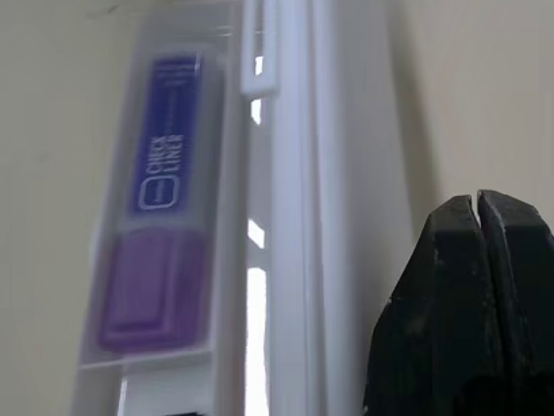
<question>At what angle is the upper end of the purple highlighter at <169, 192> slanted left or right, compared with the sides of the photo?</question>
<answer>9 deg right.</answer>
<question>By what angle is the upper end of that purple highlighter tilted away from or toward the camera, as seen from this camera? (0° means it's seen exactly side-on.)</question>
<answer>26 deg away from the camera.</answer>
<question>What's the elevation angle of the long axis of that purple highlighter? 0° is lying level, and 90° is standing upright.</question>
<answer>0 deg.</answer>
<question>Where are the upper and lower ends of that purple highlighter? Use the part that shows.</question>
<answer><192, 42> and <146, 352></answer>
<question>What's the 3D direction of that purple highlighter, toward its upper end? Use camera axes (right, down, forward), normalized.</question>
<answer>[0.03, -0.92, 0.40]</answer>
